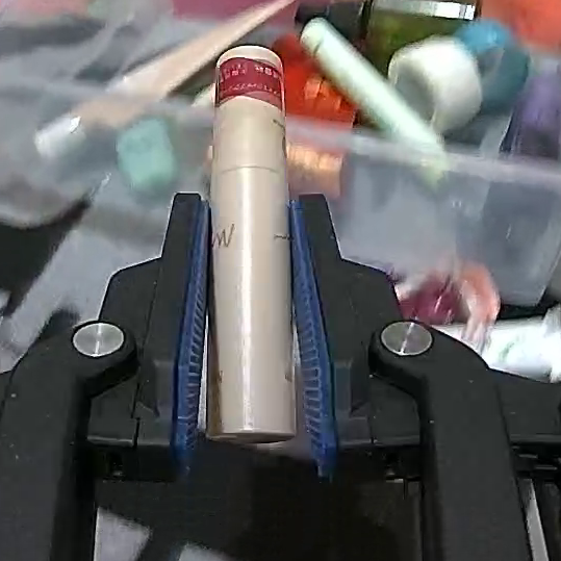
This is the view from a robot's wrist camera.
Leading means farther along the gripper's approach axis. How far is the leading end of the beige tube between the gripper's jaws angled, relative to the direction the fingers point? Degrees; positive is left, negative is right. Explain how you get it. Ends: upper 247,45; lower 252,444
Axis, lower to upper (right, down, forward): x=-0.04, y=-0.90, z=0.43
Fingers: x=-0.06, y=-0.57, z=0.82
Result: 0
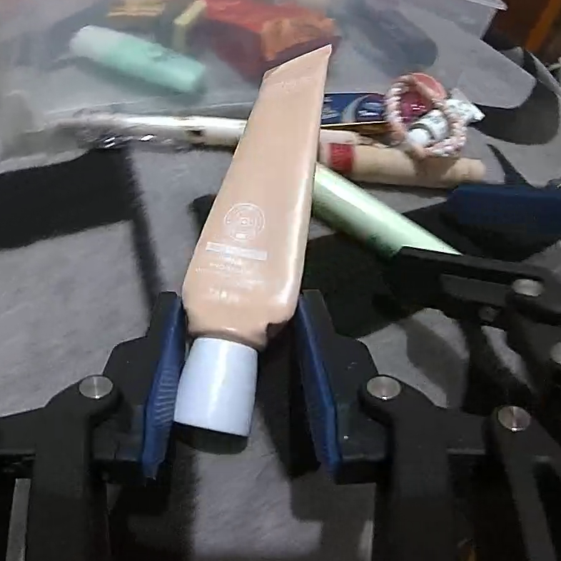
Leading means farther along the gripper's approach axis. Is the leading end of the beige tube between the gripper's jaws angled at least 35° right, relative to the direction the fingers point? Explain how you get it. Ends: upper 307,39; lower 201,432
Axis, lower to upper (right, down, forward): x=0.18, y=-0.84, z=0.51
Fingers: x=-0.09, y=-0.45, z=0.89
Result: No.
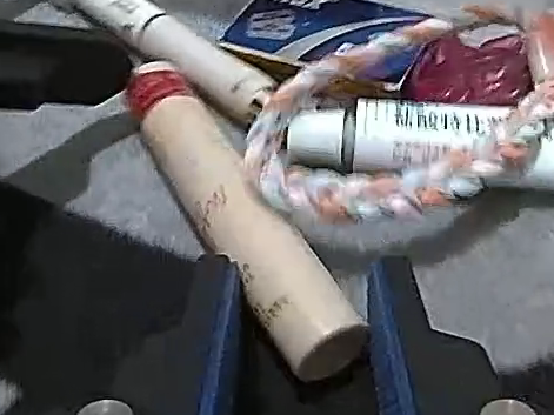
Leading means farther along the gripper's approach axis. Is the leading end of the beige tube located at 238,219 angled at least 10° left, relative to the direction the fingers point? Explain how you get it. Ends: upper 138,67; lower 342,369
Axis, lower to upper (right, down, forward): x=-0.48, y=-0.66, z=0.58
Fingers: x=0.02, y=-0.39, z=0.92
Result: Yes.
